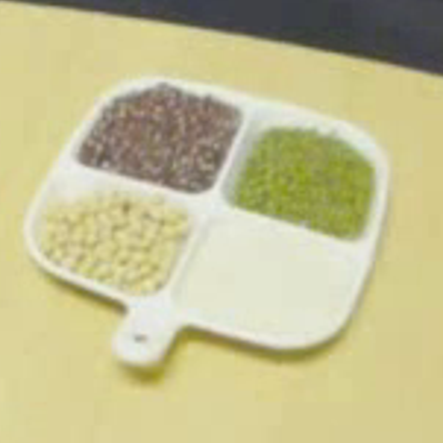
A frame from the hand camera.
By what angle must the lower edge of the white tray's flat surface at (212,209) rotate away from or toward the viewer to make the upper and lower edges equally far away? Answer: turn it 44° away from the viewer
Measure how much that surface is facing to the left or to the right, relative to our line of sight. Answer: 7° to the right
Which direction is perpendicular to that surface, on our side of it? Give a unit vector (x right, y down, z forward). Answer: [0.10, -0.68, -0.72]
